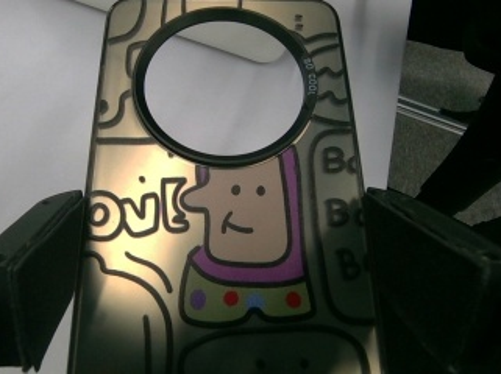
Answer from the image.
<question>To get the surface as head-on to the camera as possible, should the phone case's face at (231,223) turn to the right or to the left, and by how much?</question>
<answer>Turn it left by 7 deg.</answer>
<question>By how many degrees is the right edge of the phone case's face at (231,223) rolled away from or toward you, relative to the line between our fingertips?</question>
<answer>Toward by 1 deg.</answer>
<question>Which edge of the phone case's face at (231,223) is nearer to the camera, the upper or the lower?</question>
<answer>Lower.</answer>
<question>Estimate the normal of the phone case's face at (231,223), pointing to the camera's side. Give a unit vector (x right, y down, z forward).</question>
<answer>(0.16, -0.32, -0.93)</answer>
